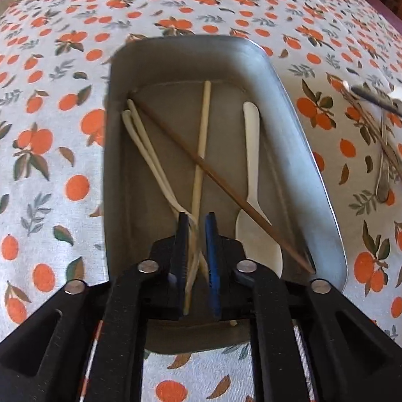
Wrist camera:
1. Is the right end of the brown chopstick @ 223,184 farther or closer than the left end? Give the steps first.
Ends: right 314,273; left 130,94
Axis, left to right (right, down, forward): [0.67, 0.70, -0.24]
Result: closer
